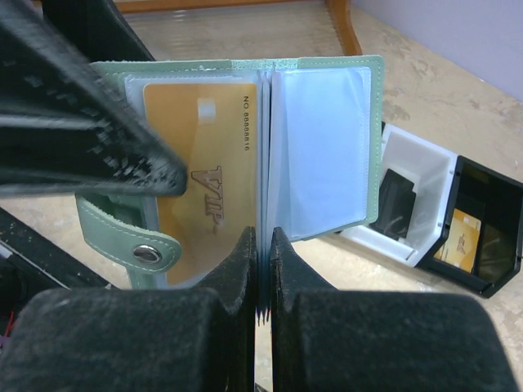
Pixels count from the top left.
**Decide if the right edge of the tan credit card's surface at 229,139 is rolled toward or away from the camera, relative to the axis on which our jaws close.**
away

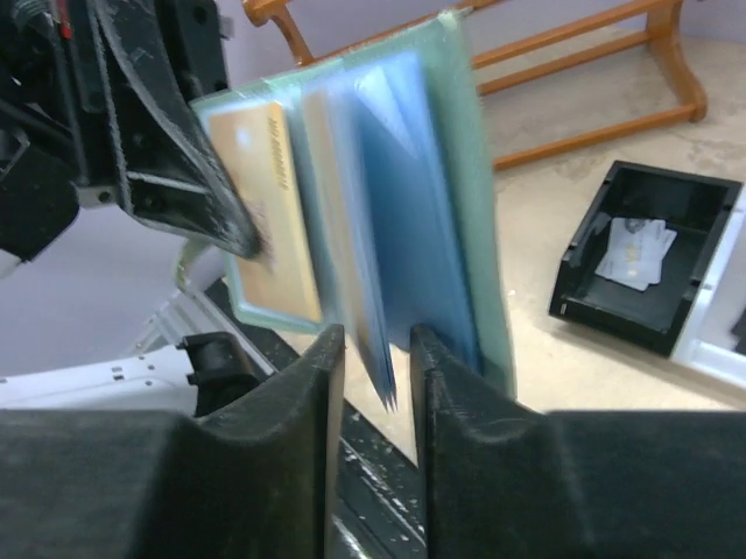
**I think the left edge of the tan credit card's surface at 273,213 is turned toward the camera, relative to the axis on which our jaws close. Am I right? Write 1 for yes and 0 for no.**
0

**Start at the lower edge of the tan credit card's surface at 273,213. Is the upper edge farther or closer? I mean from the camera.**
closer

